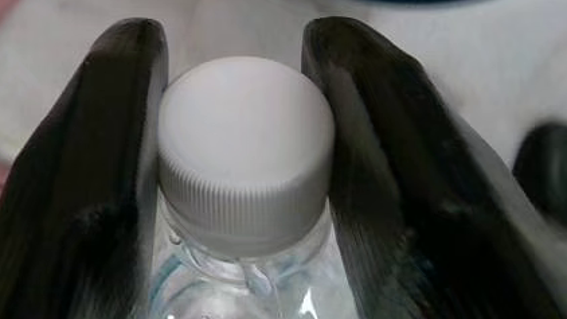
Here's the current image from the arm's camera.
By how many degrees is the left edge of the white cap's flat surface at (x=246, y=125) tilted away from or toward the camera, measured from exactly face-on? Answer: 0°
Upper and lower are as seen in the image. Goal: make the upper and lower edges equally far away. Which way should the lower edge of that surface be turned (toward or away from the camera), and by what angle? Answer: turn it 39° away from the camera
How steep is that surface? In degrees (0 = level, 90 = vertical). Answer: 49°
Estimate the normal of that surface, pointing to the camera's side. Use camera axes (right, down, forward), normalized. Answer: x=0.04, y=-0.59, z=-0.81
